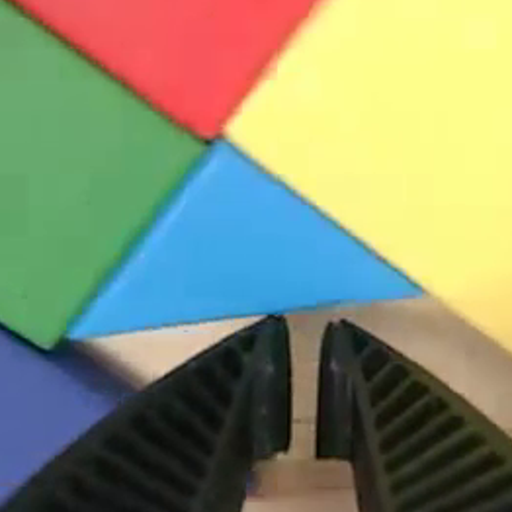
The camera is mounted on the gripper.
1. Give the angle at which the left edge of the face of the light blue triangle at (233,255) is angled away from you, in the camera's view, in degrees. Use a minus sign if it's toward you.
0
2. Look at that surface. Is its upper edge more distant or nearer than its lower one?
nearer
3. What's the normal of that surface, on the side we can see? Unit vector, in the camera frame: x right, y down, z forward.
(0.03, 0.39, -0.92)
